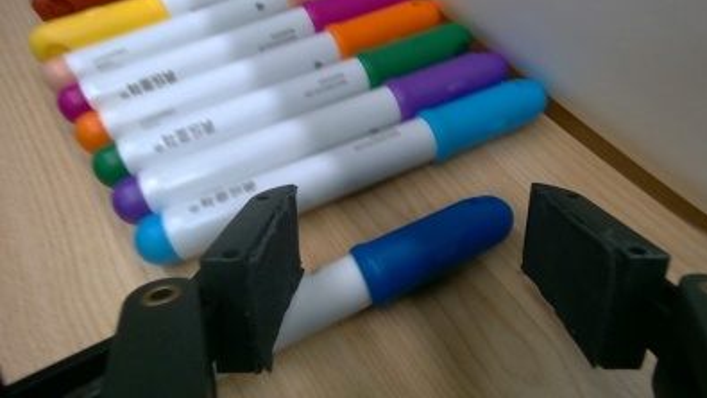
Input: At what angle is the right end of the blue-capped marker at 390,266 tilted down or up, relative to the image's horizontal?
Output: up by 25 deg
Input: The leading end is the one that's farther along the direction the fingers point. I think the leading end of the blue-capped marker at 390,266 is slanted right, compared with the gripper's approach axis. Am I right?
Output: yes
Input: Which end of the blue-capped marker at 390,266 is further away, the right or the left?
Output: the right end
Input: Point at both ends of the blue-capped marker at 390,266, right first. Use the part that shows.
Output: 510,210 and 265,325
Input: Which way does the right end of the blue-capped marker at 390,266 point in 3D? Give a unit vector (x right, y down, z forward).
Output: x=0.91, y=-0.36, z=0.21
